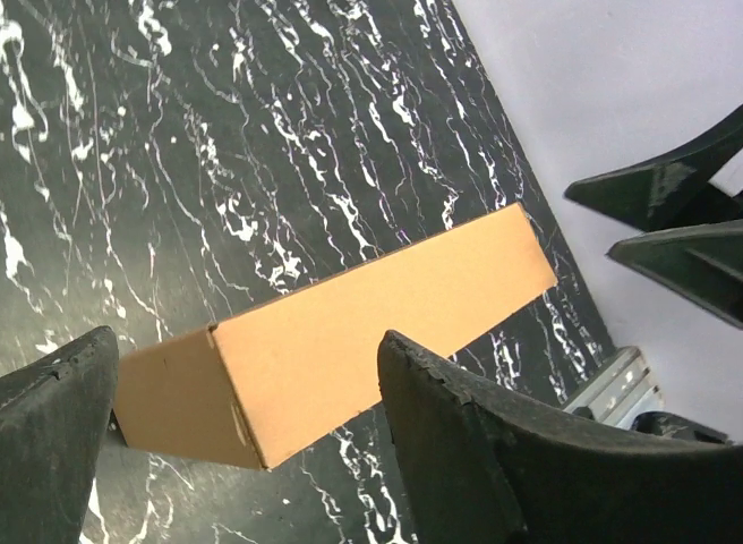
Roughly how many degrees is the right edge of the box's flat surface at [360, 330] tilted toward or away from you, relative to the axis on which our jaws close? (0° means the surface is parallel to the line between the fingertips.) 27° away from me
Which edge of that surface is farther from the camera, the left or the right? the right edge
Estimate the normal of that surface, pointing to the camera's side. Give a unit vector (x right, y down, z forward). [0.63, -0.33, -0.70]
